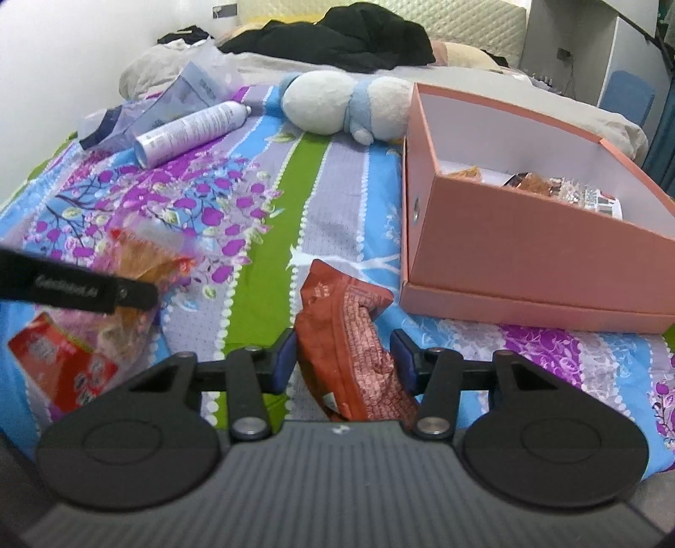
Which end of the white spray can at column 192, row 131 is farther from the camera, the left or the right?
the right end
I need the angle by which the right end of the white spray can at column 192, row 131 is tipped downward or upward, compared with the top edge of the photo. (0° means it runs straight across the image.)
upward by 24°
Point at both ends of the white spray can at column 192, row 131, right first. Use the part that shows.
column 250, row 108 and column 137, row 158
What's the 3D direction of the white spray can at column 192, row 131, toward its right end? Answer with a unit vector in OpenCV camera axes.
x=0.56, y=-0.59, z=0.58
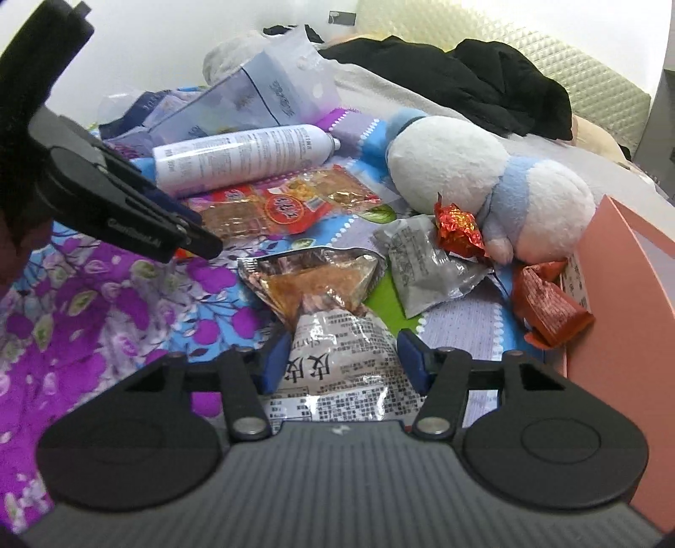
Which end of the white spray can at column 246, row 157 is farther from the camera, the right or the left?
the right end
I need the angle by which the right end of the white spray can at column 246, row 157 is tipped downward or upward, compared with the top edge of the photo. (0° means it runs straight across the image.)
upward by 11°
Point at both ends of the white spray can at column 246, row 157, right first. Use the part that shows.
column 339, row 142 and column 156, row 178
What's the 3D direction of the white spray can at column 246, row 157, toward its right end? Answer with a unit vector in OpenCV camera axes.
x=0.80, y=-0.33, z=0.50
